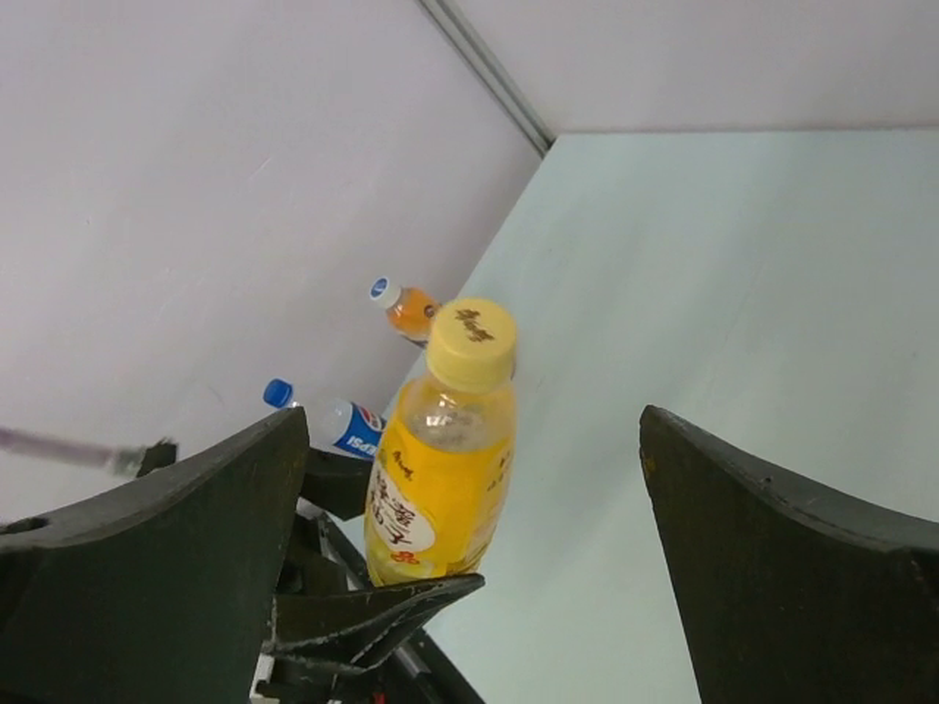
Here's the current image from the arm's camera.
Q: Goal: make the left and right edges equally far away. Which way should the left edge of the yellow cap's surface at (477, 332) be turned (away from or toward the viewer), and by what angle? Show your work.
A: Normal (right, down, forward): (0.04, -0.60, -0.80)
Result: turn it away from the viewer by 4°
